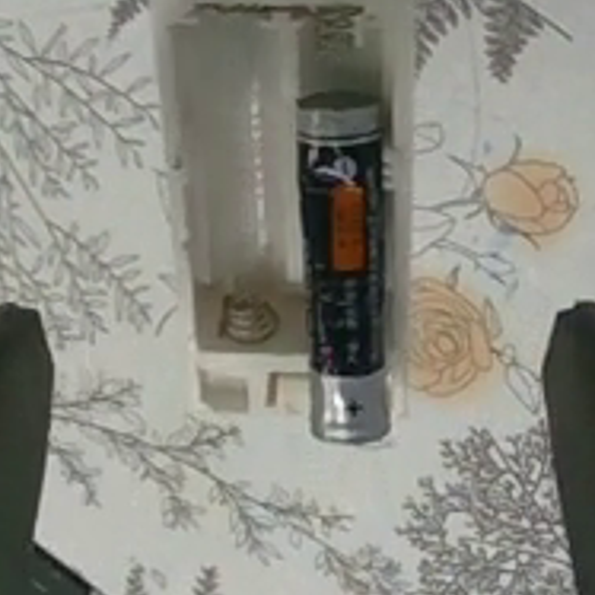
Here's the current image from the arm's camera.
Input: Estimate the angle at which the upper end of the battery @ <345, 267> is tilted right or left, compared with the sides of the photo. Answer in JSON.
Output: {"direction": "left", "degrees": 1}
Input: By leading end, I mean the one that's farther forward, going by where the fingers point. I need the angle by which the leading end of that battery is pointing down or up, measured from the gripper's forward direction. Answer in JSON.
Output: {"direction": "up", "degrees": 60}
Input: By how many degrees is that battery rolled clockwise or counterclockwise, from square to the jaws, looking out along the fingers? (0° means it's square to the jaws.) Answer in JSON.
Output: {"direction": "counterclockwise", "degrees": 1}
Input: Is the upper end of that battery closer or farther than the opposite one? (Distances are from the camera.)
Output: closer
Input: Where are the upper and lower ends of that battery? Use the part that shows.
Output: <341, 93> and <348, 444>
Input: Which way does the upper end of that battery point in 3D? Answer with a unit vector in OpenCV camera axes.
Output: (-0.03, -0.90, -0.43)
